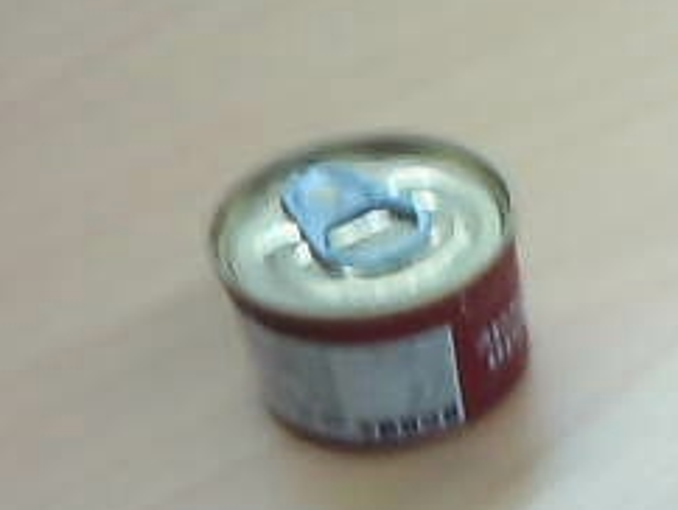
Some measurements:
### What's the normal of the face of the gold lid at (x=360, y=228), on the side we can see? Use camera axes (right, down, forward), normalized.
(-0.15, -0.72, -0.68)

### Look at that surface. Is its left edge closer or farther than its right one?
Farther

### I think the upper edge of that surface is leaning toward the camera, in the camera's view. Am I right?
No

